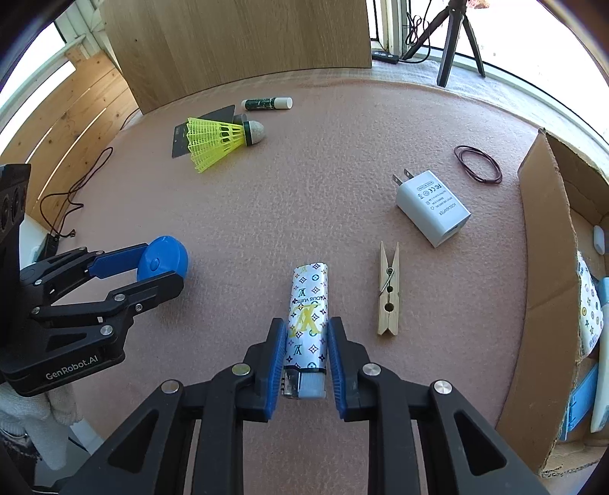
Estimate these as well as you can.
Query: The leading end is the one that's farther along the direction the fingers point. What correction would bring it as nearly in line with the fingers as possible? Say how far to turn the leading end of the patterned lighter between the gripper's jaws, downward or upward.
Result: Turn it down by 44°.
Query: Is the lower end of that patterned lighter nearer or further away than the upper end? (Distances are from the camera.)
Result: Nearer.
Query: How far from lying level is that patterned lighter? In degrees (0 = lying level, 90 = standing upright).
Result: 9°.
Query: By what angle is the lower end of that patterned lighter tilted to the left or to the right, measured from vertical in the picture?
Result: Left by 2°.
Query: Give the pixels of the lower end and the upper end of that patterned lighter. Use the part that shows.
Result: (304,399) and (310,262)
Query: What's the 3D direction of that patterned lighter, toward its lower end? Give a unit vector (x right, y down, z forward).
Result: (-0.05, 0.81, -0.58)
